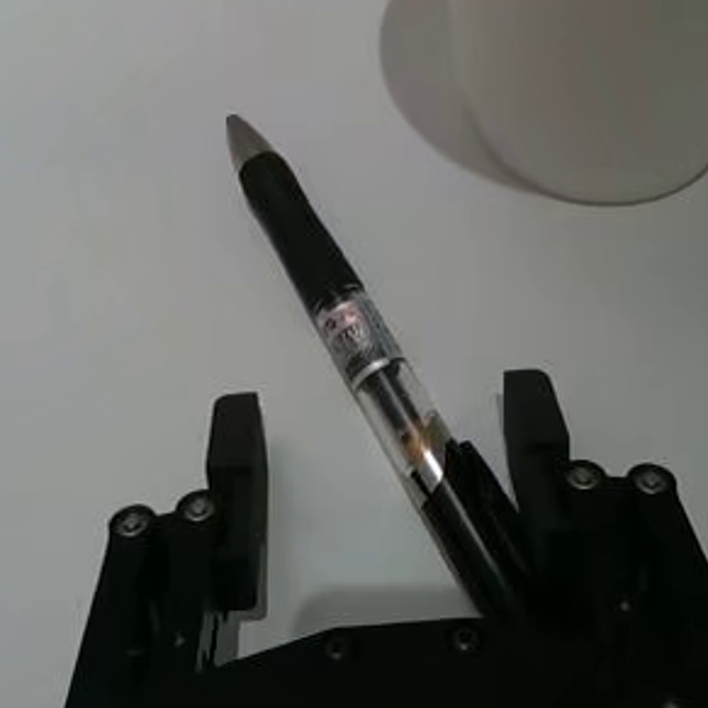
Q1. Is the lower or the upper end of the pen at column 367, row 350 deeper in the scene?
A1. upper

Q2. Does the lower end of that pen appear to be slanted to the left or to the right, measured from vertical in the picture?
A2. right

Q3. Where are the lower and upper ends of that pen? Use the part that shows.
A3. column 520, row 613 and column 231, row 115

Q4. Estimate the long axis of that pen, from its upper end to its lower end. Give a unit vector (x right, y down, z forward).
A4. (0.46, 0.79, -0.40)

